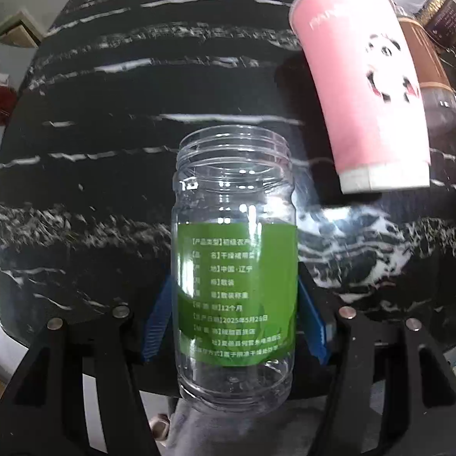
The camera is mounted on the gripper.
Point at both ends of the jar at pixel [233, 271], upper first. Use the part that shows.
[234, 125] and [233, 415]

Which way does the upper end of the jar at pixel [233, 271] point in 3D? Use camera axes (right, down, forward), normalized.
(0.01, -1.00, 0.07)

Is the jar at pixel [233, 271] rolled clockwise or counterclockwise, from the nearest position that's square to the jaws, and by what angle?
0°

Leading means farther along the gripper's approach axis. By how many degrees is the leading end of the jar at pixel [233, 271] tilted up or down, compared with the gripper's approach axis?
up by 64°

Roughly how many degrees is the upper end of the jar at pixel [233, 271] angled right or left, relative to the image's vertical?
0°

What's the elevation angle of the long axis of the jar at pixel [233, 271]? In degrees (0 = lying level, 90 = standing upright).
3°

